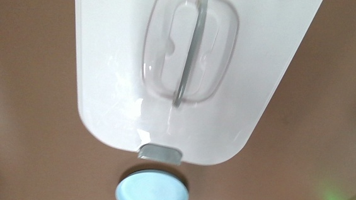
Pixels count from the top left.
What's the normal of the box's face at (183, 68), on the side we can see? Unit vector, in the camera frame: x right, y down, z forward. (-0.02, 0.47, -0.88)
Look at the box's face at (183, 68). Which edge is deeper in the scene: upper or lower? lower
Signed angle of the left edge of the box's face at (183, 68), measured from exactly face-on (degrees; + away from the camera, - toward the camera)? 0
